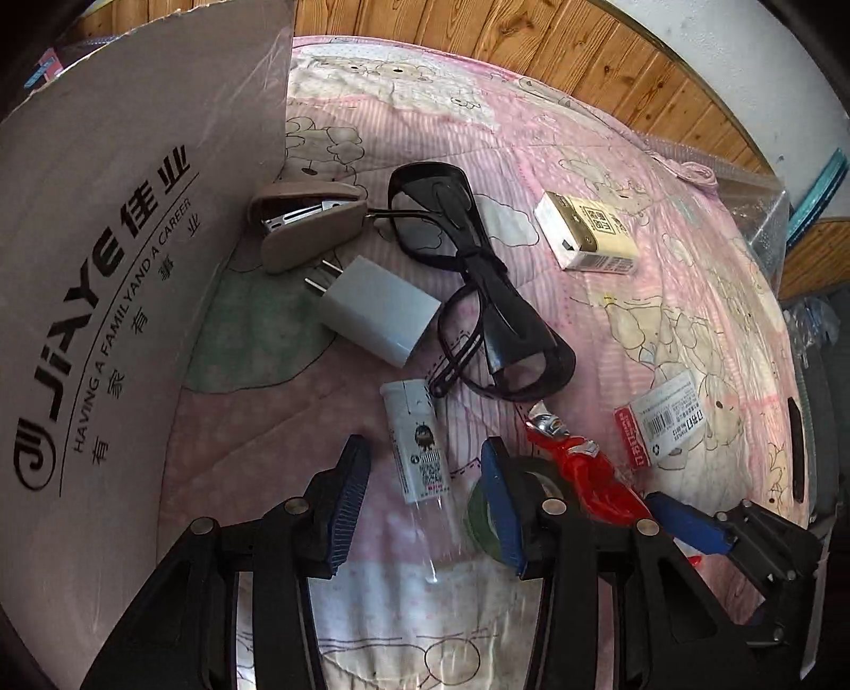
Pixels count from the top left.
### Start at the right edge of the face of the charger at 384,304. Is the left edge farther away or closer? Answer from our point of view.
closer

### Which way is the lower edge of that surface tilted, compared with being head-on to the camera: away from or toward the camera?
toward the camera

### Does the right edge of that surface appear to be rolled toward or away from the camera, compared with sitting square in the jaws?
away from the camera

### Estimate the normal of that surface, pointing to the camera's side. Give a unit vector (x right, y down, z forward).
(0.23, -0.39, -0.89)

